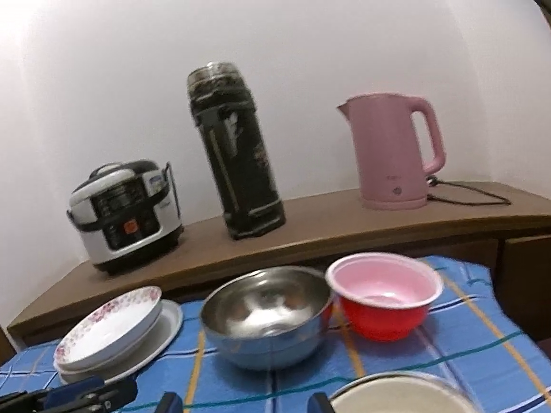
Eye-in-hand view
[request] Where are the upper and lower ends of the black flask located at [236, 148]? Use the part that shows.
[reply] [209, 63] and [260, 236]
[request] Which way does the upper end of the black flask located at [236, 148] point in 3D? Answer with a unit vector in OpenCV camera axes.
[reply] [-0.22, -0.96, -0.15]
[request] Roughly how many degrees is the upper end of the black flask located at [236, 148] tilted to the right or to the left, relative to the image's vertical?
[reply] 16 deg to the left
